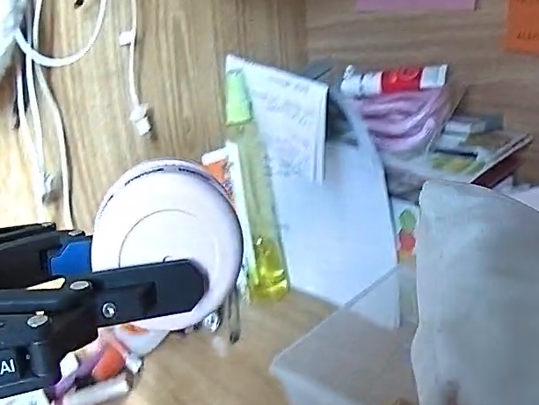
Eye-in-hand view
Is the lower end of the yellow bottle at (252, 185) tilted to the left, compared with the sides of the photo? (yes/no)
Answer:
no
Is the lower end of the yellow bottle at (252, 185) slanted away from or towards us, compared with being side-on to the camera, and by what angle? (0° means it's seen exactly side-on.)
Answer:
away by 17°
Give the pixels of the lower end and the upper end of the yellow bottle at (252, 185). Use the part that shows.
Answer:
(278, 299) and (236, 70)
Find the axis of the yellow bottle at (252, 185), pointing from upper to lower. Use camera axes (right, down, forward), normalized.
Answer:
(0.21, 0.93, 0.32)
